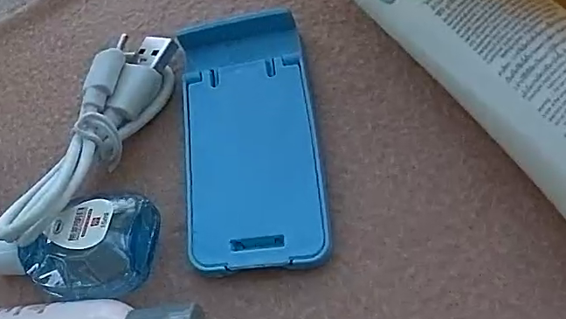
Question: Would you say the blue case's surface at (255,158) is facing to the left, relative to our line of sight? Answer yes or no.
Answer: Yes.

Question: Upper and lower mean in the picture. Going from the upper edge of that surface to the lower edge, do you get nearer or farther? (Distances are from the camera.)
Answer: Nearer.

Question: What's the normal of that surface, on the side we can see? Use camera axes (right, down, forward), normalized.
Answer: (-0.18, -0.47, -0.86)

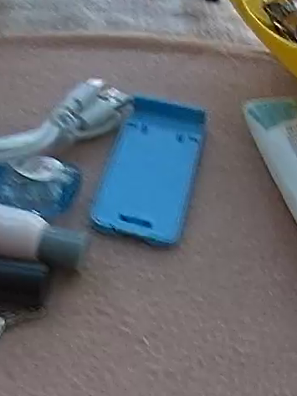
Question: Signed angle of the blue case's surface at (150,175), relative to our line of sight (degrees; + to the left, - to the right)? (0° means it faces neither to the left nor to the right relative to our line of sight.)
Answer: -7

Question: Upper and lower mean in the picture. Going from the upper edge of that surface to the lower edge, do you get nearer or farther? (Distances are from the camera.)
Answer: Nearer.

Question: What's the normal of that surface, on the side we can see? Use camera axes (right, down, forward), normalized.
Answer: (0.09, -0.62, -0.78)

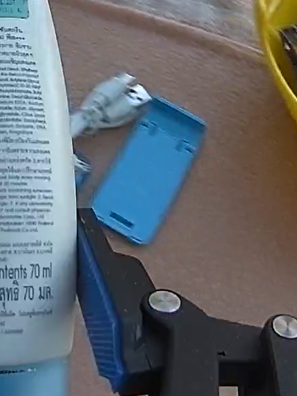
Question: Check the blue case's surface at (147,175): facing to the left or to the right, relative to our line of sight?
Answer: Right.

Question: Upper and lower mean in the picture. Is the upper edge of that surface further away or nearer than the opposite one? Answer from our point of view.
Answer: Further away.

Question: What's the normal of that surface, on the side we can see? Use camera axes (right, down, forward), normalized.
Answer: (0.23, -0.28, -0.93)

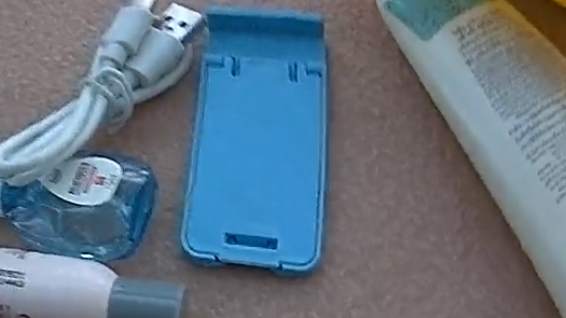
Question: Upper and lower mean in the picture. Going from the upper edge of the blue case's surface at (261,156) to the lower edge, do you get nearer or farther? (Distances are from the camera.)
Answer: Nearer.

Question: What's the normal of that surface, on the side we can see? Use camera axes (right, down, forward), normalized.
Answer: (0.05, -0.49, -0.87)

